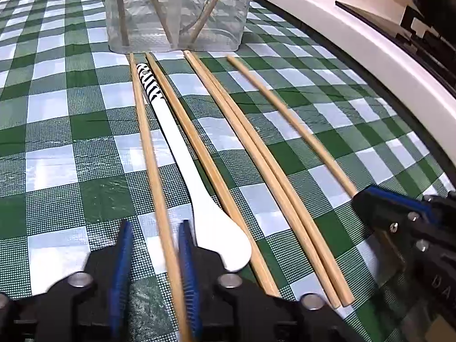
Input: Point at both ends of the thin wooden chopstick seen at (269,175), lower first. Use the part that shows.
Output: (335,308) and (185,50)
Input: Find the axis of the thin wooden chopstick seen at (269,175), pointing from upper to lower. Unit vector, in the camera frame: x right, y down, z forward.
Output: (0.40, 0.76, -0.51)
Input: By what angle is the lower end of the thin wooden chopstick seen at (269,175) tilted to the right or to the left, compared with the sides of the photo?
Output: 30 degrees right
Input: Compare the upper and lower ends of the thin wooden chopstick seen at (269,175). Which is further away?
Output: upper
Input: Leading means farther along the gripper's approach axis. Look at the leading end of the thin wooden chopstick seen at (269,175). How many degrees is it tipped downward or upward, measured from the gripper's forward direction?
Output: 34 degrees up
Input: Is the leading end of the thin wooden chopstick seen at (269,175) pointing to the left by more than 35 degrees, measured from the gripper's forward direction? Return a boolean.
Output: false
